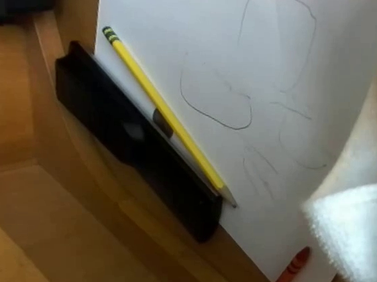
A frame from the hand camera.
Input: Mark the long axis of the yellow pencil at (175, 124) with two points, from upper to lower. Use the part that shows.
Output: (104, 27) and (235, 206)
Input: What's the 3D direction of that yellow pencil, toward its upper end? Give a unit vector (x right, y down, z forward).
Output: x=-0.51, y=-0.73, z=0.45
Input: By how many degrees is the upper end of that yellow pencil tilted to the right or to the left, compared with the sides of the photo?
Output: To the left by 36 deg.
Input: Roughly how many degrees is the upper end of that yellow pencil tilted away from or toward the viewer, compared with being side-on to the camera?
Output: Away from the viewer by 30 deg.
